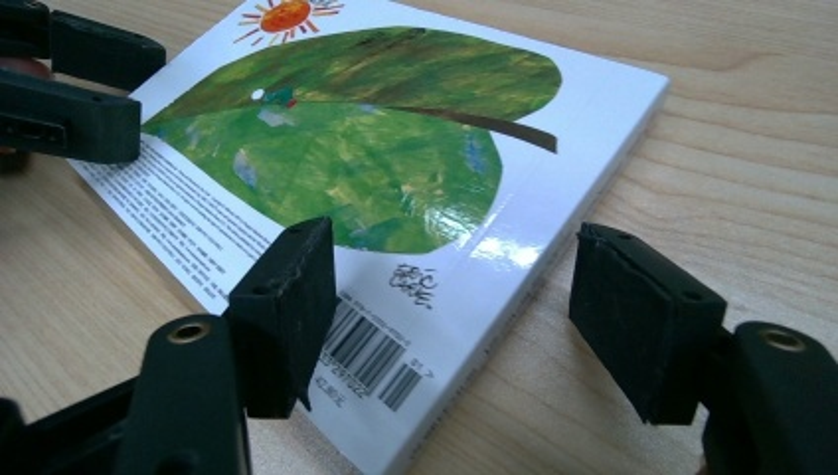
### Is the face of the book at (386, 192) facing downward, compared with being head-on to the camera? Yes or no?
no

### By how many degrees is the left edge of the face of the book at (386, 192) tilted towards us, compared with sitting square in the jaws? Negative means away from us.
-14

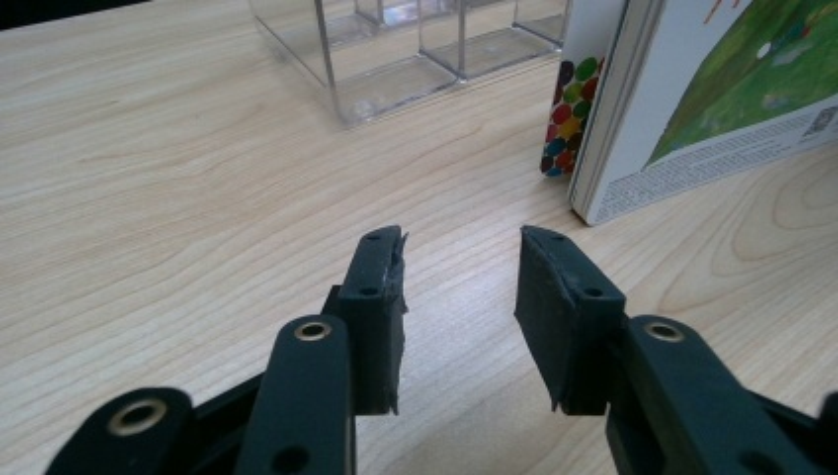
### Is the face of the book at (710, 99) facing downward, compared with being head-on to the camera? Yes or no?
yes

